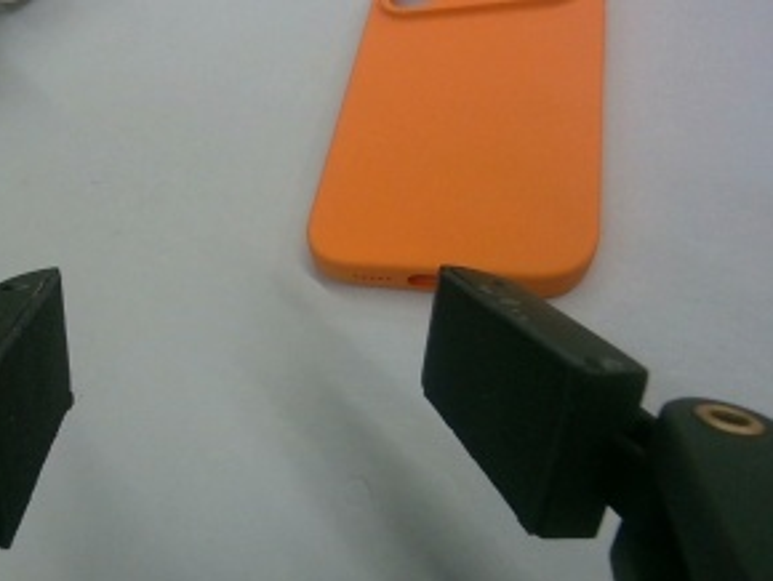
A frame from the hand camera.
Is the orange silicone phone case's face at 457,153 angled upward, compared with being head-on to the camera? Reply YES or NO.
YES

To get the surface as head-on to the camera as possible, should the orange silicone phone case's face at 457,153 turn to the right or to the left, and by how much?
0°

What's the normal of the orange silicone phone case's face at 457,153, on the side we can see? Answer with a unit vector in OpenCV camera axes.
(-0.06, -0.54, -0.84)

